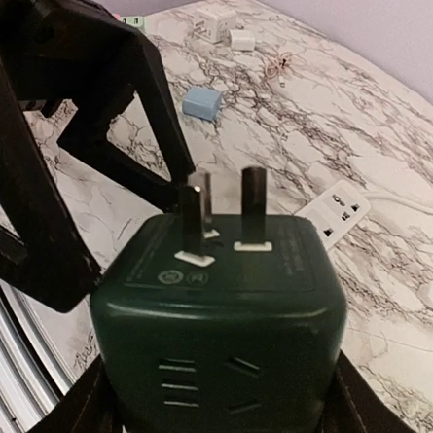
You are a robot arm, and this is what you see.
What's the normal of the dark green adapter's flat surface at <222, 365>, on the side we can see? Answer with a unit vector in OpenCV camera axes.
x=-0.05, y=0.33, z=-0.94
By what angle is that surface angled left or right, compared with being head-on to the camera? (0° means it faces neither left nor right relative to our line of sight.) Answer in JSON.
{"direction": "left", "degrees": 3}
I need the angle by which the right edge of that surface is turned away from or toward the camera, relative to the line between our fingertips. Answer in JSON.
{"direction": "toward", "degrees": 5}
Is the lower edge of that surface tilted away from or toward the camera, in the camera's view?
away
